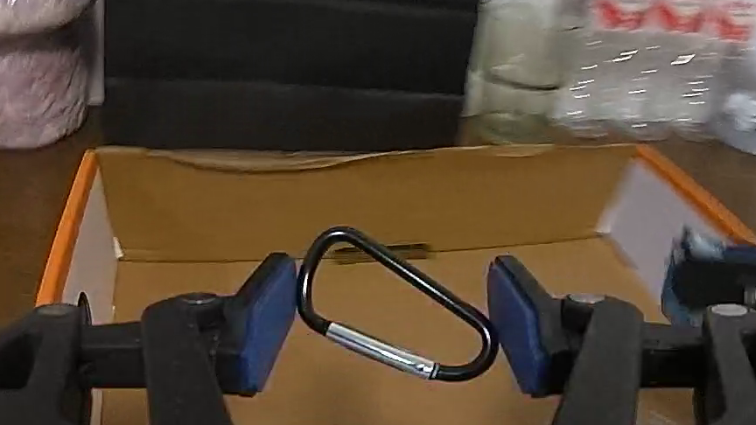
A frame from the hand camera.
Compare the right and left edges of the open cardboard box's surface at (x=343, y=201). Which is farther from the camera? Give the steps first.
Normal (right, down, forward): x=0.22, y=0.55, z=-0.81
Result: right
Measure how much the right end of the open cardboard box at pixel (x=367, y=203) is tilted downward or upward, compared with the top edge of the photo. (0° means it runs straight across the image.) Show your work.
Ends: right (x=642, y=187); left (x=93, y=207)
Result: up by 2 degrees
